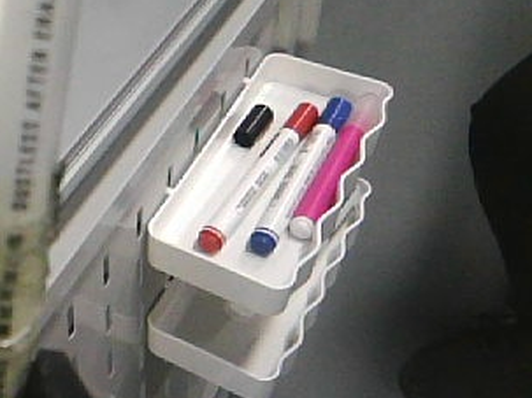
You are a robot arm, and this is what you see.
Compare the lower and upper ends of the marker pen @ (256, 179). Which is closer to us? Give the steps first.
Ends: upper (312, 105); lower (203, 251)
Axis, lower to upper (right, down, forward): [0.42, -0.62, 0.66]
Result: lower
